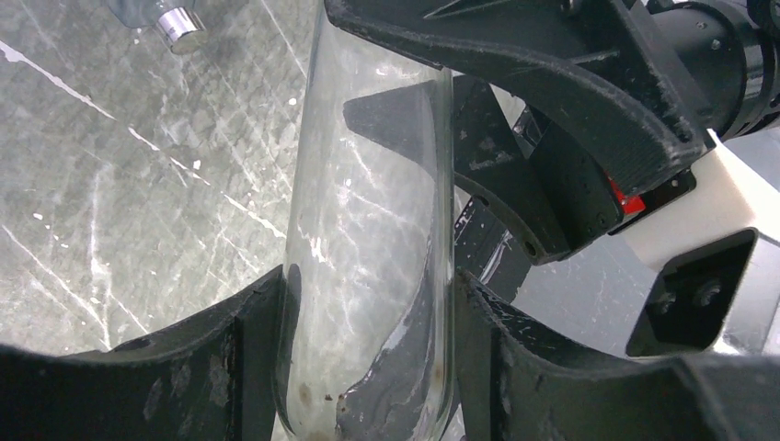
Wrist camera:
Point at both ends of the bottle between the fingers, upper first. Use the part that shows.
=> (379,7) and (368,440)
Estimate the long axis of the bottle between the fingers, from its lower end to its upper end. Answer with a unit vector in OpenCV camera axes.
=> x=0.02, y=-0.97, z=0.22
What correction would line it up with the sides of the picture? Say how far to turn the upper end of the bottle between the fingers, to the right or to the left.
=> turn it 1 degree left
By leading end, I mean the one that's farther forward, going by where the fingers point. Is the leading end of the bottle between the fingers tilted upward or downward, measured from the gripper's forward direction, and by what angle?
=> 27 degrees up
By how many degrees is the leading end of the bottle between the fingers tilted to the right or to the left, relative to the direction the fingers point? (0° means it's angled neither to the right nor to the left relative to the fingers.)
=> 0 degrees
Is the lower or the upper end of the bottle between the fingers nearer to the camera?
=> lower
